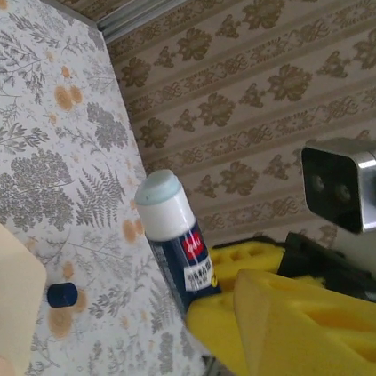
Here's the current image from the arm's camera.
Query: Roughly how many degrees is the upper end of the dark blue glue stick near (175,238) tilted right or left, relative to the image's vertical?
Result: Left by 22°
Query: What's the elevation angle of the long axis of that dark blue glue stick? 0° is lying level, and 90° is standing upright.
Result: 2°
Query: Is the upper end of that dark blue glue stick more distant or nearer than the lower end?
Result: Nearer
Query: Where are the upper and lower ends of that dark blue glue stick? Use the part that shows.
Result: (149,173) and (203,309)
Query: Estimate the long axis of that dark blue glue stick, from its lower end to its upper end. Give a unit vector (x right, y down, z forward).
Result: [-0.32, -0.89, -0.33]
